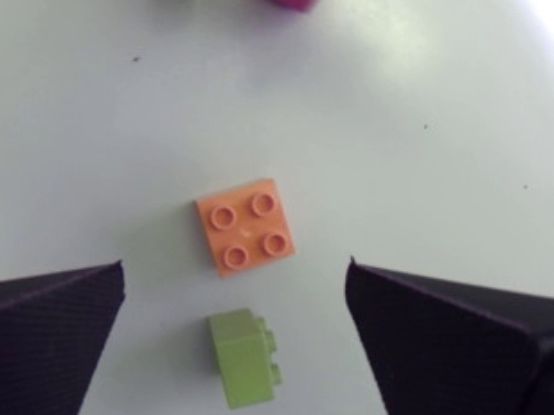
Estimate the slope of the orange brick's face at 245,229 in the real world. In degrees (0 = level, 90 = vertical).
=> 5°
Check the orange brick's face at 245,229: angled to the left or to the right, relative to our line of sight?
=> to the right
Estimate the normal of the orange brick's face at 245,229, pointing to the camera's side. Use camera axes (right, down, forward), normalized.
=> [0.26, 0.00, -0.97]
